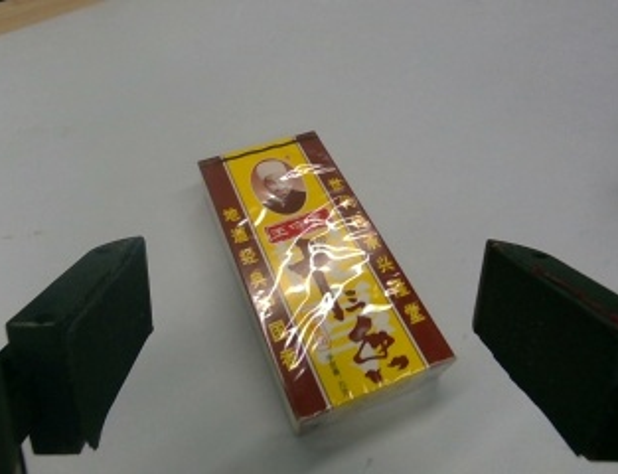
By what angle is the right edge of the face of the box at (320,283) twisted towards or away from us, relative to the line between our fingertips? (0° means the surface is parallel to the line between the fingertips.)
0°

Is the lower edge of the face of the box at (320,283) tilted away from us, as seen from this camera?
no

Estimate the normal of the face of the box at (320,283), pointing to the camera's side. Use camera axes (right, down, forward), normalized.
x=0.07, y=-0.55, z=-0.83

